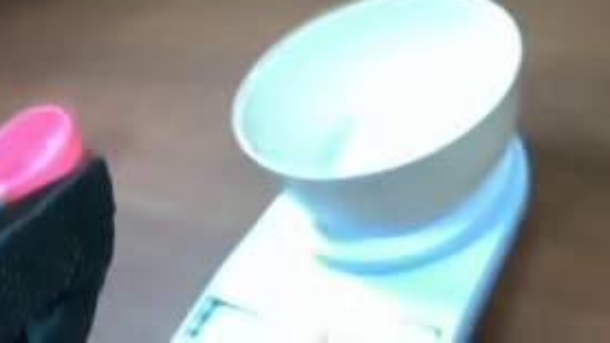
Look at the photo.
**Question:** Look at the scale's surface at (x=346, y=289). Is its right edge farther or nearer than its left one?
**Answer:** Nearer.

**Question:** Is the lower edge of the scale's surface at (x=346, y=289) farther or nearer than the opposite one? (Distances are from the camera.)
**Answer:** Nearer.

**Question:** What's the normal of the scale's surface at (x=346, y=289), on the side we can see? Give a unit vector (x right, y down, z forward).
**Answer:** x=-0.37, y=-0.67, z=-0.64

